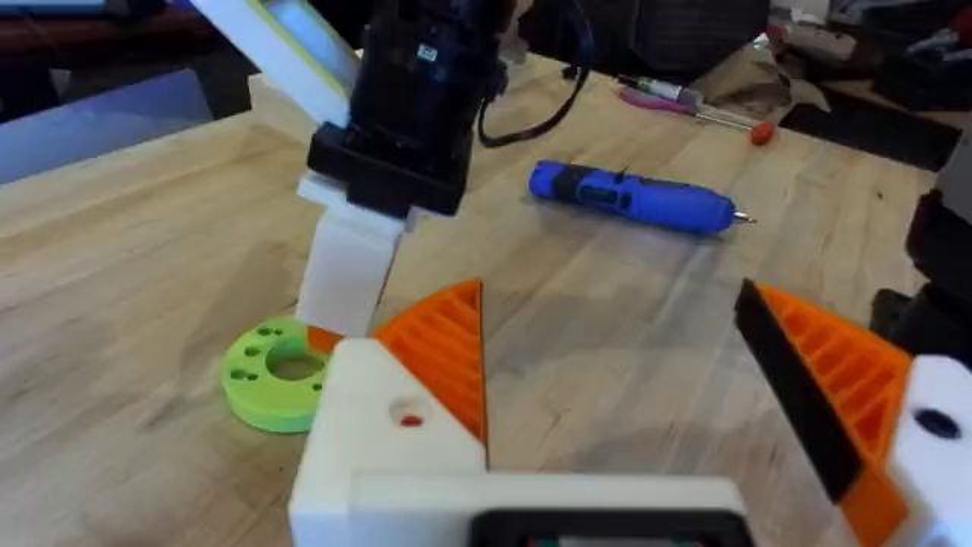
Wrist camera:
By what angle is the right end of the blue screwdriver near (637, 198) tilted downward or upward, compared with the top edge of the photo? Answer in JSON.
{"direction": "down", "degrees": 12}
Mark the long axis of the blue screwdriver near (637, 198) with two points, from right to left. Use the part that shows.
(754, 224) and (530, 174)
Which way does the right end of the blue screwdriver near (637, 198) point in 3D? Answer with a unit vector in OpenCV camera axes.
[0.94, 0.25, -0.21]
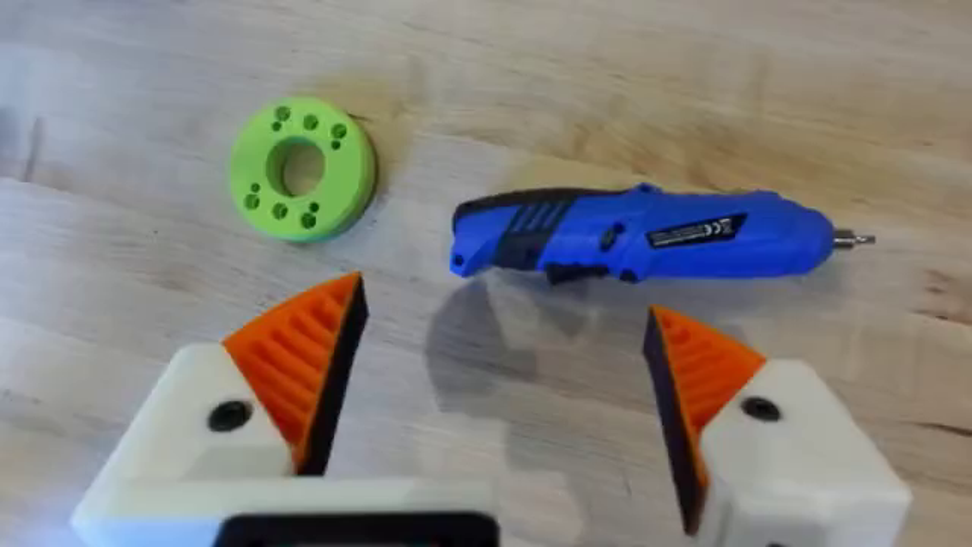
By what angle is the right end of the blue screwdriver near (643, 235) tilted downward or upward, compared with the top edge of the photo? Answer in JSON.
{"direction": "down", "degrees": 1}
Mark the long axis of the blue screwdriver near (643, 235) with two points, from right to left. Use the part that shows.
(875, 239) and (451, 232)
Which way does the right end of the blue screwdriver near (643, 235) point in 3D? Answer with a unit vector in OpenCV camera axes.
[0.98, 0.03, -0.18]
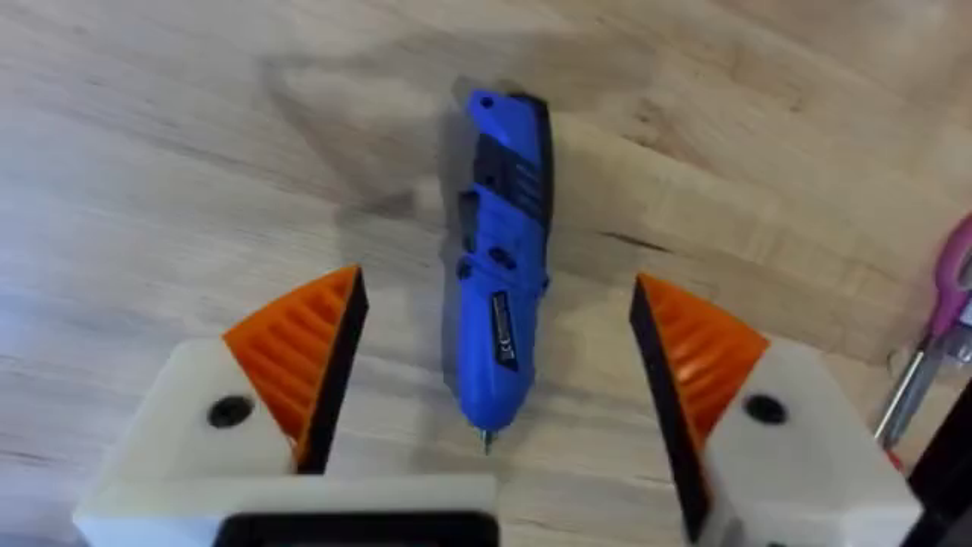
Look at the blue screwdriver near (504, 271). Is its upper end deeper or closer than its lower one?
Closer
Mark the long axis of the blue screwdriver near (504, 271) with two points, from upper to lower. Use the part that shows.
(521, 93) and (486, 452)
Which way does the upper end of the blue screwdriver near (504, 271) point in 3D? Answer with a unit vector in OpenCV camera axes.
[0.09, -0.97, -0.22]
